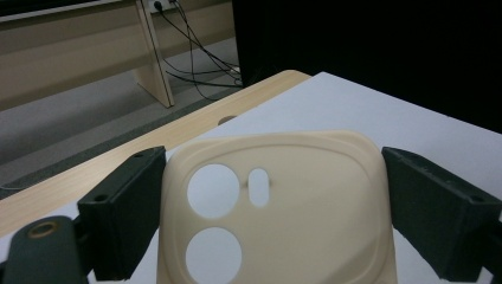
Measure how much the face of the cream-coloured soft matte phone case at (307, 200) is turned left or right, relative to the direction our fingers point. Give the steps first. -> Normal (right, down, forward): (-0.04, -0.08, -1.00)
Fingers: (0.00, -0.30, 0.95)
Result: Left by 2 degrees.
